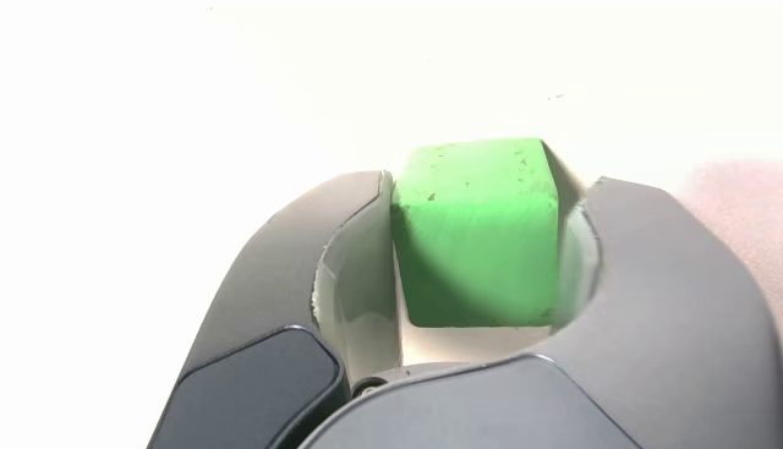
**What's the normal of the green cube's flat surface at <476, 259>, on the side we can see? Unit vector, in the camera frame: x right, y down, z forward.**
x=-0.14, y=0.42, z=-0.90

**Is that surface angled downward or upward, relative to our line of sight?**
down

